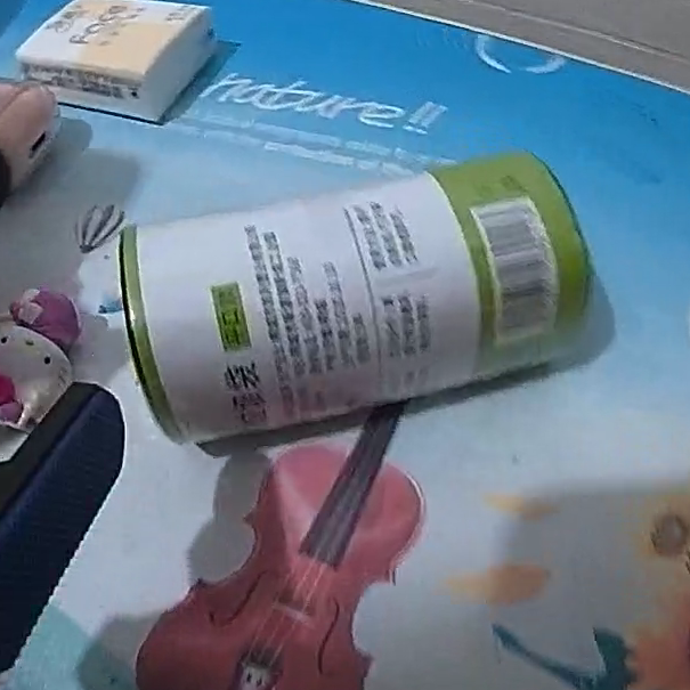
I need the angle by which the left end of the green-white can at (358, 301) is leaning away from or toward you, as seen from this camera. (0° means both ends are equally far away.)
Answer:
toward me by 11 degrees
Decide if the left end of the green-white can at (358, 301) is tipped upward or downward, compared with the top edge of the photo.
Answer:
downward
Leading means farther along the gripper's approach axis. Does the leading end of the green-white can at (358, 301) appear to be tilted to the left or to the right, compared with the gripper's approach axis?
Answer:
to the right
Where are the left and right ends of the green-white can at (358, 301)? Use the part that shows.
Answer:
(132, 357) and (584, 238)
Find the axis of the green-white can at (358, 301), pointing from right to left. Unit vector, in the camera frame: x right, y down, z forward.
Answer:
(-0.96, 0.26, -0.13)
